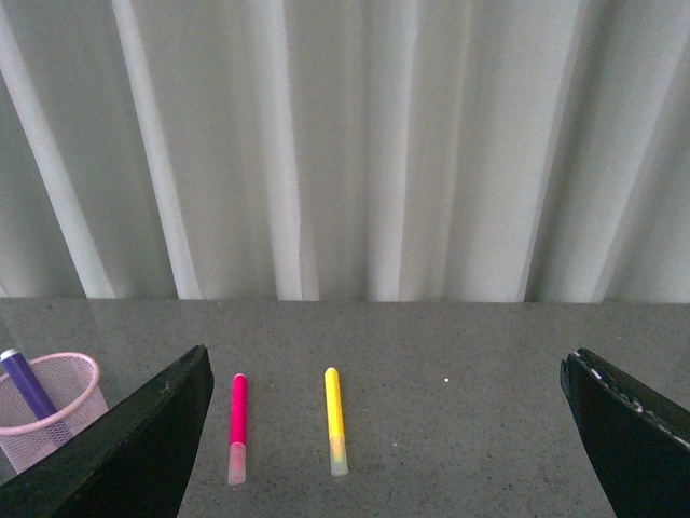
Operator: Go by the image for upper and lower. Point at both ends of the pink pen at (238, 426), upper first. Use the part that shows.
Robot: (240, 373) and (236, 484)
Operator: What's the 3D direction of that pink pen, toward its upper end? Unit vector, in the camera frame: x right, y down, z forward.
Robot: (-0.18, -0.50, 0.85)
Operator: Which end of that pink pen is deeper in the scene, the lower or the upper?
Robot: the upper end
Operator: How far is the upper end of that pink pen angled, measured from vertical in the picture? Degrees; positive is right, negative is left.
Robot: 2
